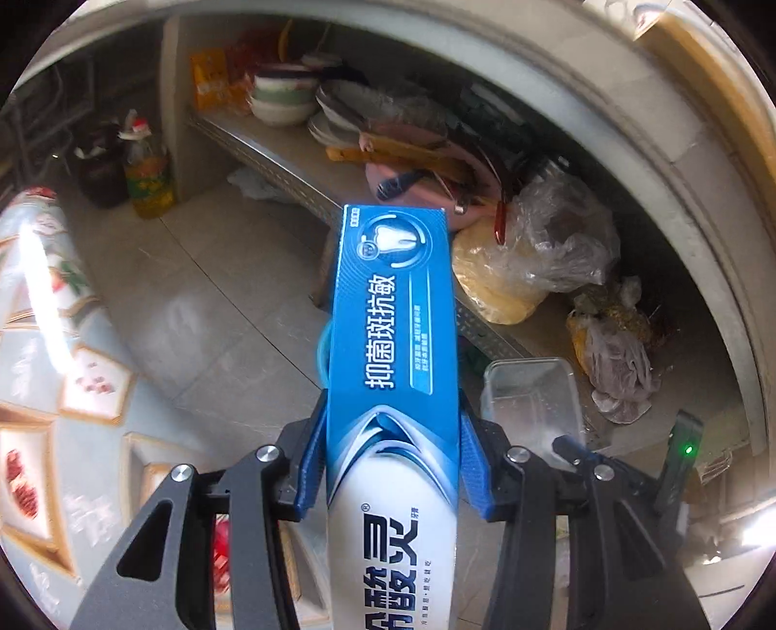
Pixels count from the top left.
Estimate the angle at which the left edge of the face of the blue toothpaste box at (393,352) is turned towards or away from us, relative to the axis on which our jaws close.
2 deg towards
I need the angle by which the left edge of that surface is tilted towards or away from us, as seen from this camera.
4 deg towards
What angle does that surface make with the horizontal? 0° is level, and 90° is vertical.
19 deg
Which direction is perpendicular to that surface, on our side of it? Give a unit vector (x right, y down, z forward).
[0.05, -0.36, -0.93]
